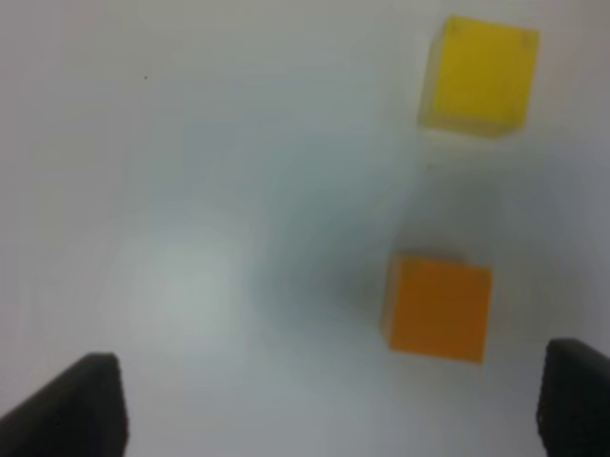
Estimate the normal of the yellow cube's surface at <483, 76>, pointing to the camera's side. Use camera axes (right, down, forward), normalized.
[-0.01, -0.03, -1.00]

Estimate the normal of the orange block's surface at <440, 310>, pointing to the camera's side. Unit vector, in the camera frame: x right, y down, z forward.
[-0.01, 0.00, -1.00]

